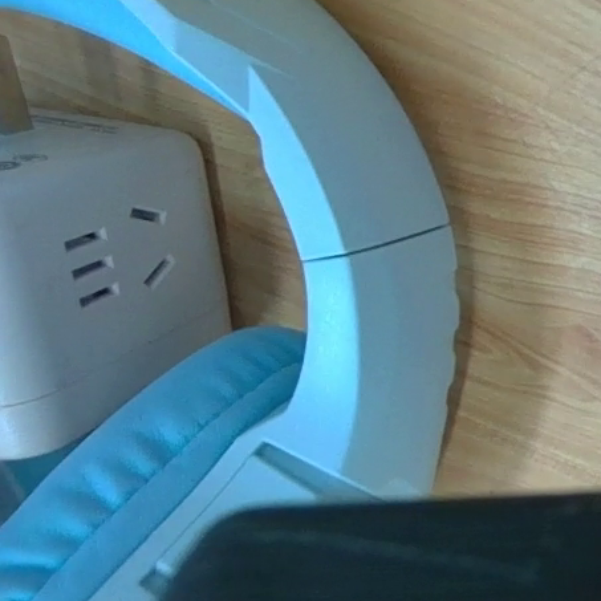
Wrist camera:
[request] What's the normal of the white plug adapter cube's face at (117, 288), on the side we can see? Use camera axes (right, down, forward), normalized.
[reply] (0.80, 0.12, -0.58)
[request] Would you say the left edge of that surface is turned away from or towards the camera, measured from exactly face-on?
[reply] Towards.
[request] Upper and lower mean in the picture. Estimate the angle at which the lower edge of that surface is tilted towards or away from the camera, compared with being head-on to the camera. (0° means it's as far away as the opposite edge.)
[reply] Away by 9 degrees.
